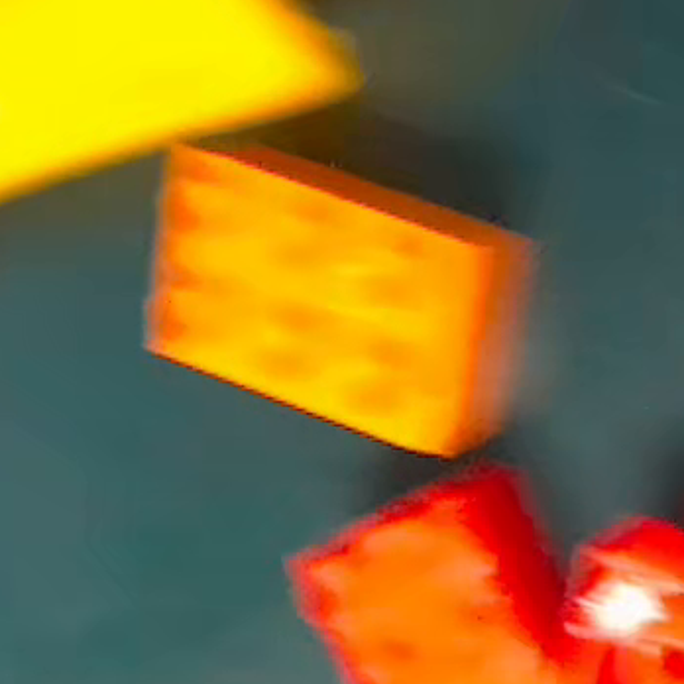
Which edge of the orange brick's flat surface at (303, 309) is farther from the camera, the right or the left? left
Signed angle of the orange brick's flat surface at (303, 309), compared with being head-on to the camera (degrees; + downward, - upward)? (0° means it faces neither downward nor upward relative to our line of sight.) 6
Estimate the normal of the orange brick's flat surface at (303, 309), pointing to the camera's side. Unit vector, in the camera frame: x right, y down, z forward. [-0.52, 0.11, -0.85]
